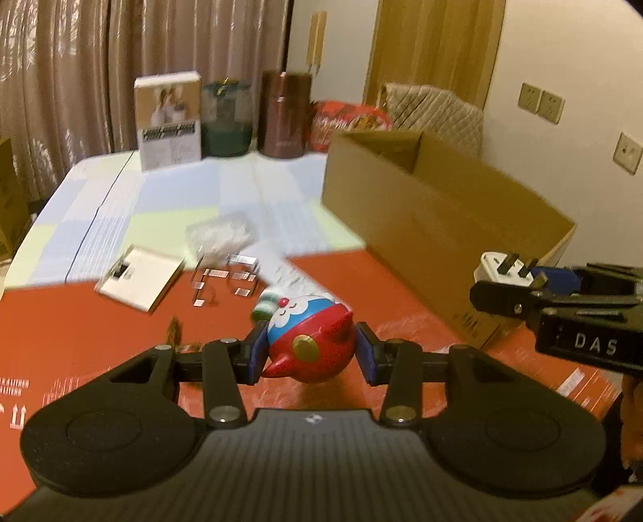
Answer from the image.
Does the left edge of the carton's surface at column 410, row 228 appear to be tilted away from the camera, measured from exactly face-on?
Yes.
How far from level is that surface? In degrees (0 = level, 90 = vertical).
87 deg.
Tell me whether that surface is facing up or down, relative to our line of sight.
Down.
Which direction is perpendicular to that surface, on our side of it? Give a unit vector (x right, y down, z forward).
[-0.85, 0.30, -0.45]
